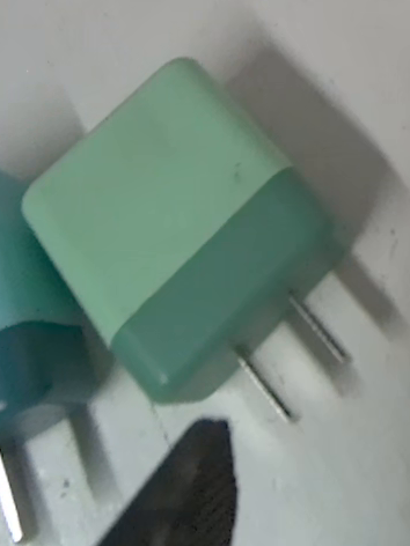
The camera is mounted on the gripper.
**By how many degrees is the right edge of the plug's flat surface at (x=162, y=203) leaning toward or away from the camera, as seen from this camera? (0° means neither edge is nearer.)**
Toward by 24 deg

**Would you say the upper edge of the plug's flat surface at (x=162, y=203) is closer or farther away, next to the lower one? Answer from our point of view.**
Farther away

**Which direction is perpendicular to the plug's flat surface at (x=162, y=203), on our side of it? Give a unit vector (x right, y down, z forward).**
(-0.35, -0.12, -0.93)

